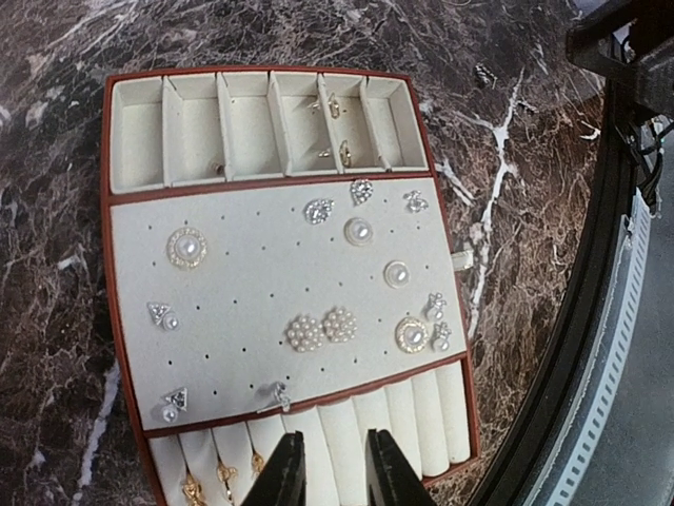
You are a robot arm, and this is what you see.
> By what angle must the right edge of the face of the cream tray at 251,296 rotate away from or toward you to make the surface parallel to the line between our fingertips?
turn it 20 degrees toward me
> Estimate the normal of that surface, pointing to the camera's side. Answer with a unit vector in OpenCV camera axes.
x=0.35, y=-0.15, z=-0.92
